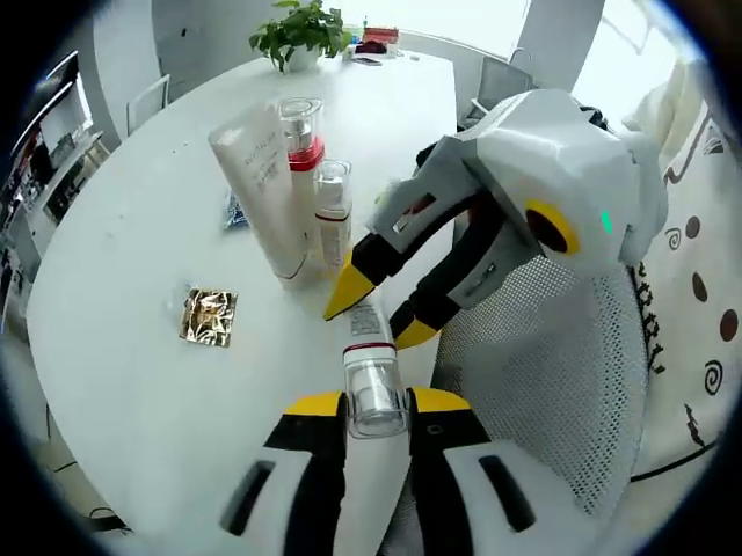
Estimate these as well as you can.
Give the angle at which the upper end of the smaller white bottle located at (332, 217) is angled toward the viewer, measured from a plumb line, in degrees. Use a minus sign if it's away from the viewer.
-5

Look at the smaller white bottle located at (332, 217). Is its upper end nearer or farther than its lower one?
nearer

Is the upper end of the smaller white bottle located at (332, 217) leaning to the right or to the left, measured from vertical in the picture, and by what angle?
left by 2°

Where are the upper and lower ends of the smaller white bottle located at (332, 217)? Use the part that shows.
(331, 160) and (335, 275)

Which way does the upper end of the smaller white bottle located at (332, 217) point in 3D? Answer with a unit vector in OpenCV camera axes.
(0.09, -0.54, -0.84)

